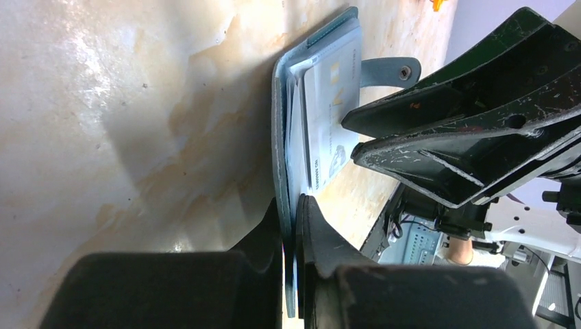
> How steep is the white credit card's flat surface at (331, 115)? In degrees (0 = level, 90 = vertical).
5°.
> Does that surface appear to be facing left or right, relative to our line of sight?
Right.
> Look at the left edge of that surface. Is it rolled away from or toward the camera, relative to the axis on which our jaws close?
Toward the camera.
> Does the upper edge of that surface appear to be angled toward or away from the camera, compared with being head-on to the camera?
Toward the camera.
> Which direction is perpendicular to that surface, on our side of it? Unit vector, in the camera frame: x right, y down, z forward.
x=0.79, y=0.31, z=-0.53
